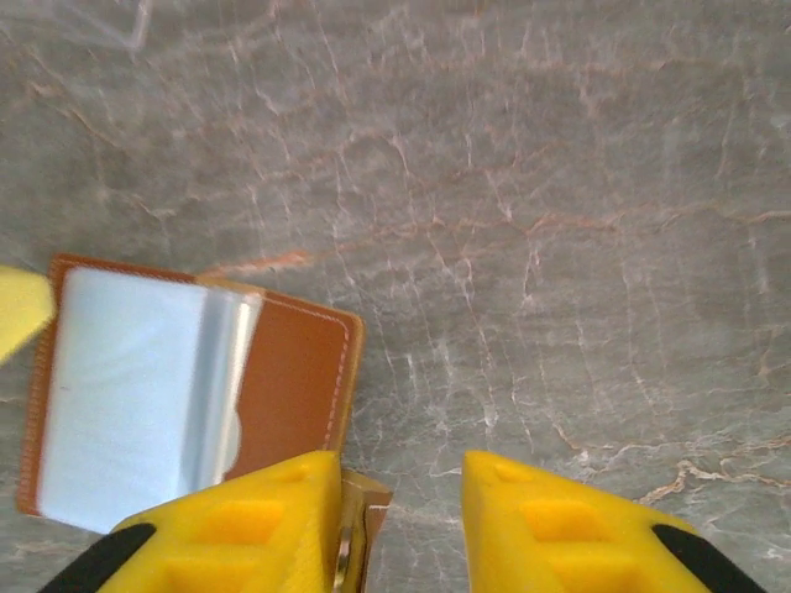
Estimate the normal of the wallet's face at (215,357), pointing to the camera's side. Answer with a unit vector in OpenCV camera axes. x=-0.11, y=0.02, z=-0.99
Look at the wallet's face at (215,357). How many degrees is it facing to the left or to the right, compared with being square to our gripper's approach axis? left by 6°
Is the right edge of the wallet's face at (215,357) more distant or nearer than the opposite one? nearer
